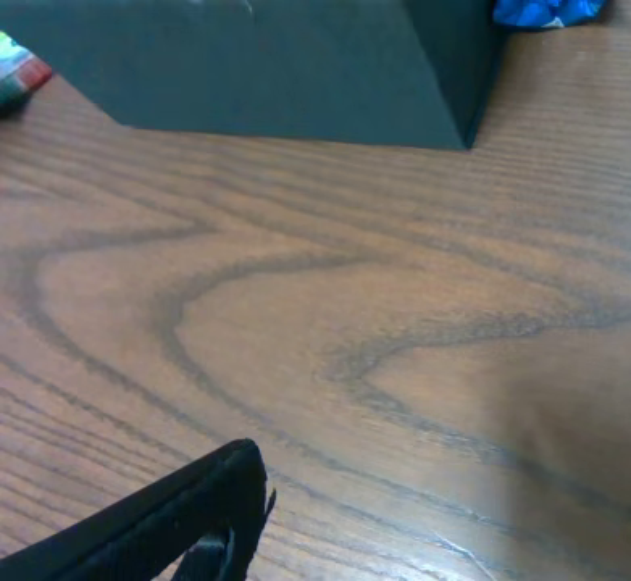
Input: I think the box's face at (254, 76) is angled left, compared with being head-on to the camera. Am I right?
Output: Yes.
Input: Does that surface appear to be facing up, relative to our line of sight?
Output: No.
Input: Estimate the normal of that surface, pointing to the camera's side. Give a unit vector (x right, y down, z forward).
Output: x=-0.33, y=0.91, z=-0.27
